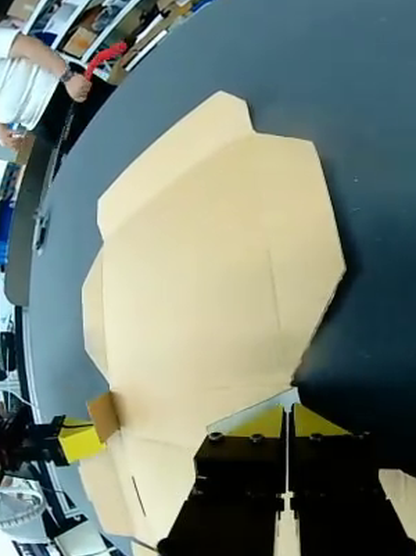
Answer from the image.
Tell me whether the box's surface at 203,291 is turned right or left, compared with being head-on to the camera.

left

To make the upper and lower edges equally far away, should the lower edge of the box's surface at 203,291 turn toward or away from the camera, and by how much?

turn it away from the camera by 7°

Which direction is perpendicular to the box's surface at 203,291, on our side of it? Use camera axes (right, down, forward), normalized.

[-0.72, -0.12, -0.68]

